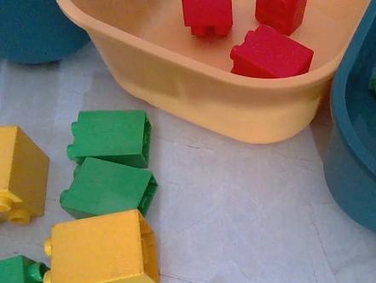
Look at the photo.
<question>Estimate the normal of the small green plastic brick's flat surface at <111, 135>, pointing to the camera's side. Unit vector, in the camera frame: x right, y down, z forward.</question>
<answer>x=-0.14, y=-0.57, z=-0.81</answer>
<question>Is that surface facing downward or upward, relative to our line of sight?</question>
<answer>up</answer>
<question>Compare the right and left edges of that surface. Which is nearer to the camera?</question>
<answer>right</answer>
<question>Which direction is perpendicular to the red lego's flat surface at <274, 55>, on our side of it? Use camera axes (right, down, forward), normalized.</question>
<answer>x=-0.16, y=-0.54, z=-0.83</answer>
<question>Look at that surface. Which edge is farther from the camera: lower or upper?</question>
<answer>upper</answer>
